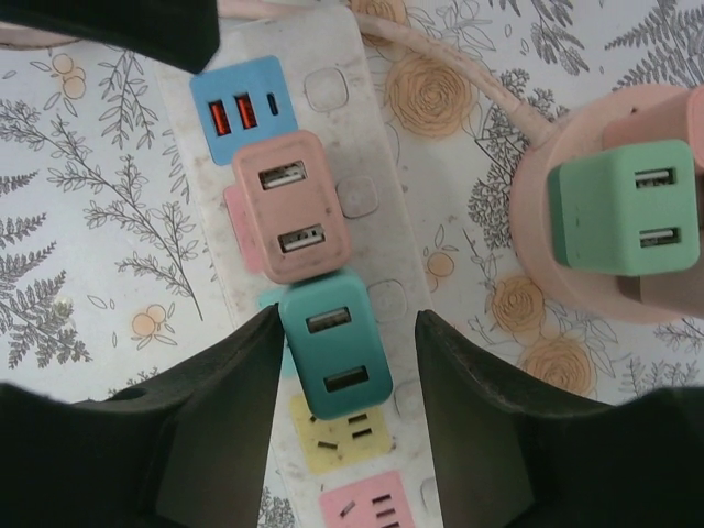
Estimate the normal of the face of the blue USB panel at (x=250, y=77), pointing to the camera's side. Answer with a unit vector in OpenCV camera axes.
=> (0.09, 0.07, -0.99)
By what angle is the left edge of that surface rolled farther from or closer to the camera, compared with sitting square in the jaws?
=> closer to the camera by 6°
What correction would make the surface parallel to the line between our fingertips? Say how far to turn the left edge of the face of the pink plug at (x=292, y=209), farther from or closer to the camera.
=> turn it farther from the camera by 5°
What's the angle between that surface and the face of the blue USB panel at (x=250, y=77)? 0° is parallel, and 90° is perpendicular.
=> 1°
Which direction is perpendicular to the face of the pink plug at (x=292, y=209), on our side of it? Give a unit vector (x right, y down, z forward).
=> (0.09, 0.07, -0.99)
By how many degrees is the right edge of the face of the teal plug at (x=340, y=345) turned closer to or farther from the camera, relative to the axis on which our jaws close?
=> farther from the camera by 6°
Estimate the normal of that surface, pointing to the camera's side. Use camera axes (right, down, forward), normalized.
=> (0.09, 0.07, -0.99)
